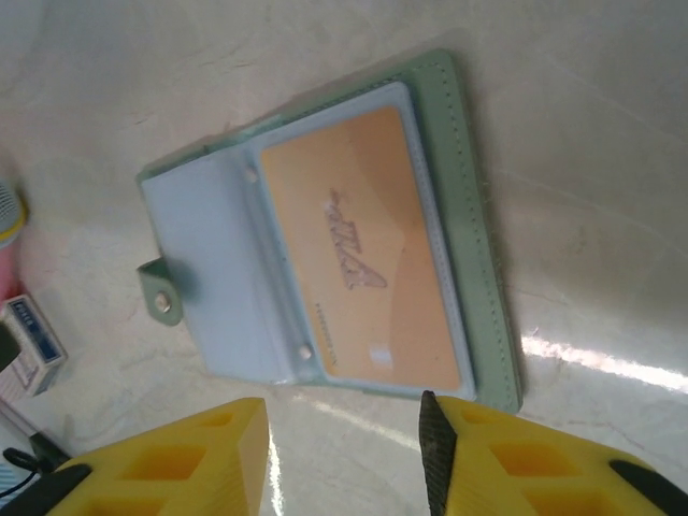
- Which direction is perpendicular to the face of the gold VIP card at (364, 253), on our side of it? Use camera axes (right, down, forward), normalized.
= x=-0.56, y=0.30, z=-0.77
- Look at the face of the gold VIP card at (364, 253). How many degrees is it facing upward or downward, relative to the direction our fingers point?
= 5° up
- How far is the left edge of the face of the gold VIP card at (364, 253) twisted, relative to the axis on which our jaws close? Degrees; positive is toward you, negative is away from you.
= -34
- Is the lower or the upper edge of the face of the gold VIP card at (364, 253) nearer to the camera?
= upper
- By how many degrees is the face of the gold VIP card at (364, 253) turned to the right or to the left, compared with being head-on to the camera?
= 33° left
